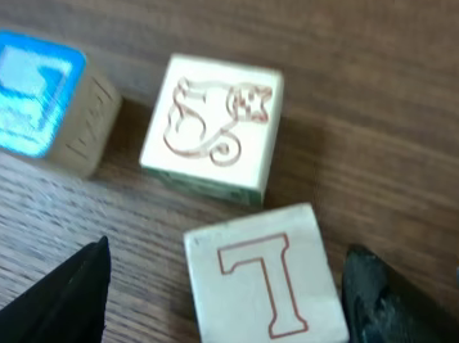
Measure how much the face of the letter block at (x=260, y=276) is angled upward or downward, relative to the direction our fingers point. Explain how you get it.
Normal (right, down, forward): x=-0.04, y=-0.21, z=-0.98
Fingers: x=0.00, y=-0.54, z=0.84
Result: upward by 45 degrees
